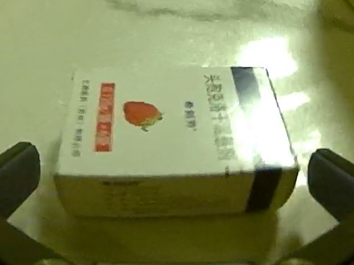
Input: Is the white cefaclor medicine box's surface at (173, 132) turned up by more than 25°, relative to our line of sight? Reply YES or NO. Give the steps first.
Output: Normal (right, down, forward): x=0.03, y=-0.66, z=-0.75
Result: YES
